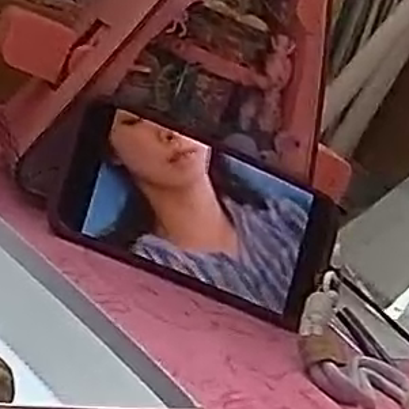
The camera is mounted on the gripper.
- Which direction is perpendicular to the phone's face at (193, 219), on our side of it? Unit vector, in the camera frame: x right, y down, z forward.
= [0.41, -0.11, -0.91]
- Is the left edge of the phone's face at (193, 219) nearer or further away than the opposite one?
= Nearer.
